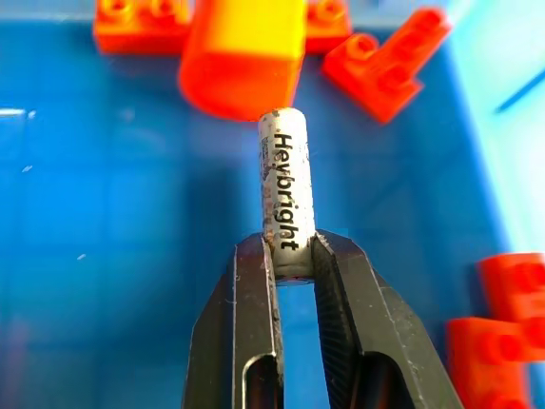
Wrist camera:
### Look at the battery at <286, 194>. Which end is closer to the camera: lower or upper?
lower

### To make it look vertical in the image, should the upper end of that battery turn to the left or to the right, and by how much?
turn it right by 3 deg

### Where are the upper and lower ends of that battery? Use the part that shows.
<282, 108> and <290, 278>

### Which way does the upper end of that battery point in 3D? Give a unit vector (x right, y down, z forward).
[-0.03, -0.91, 0.41]

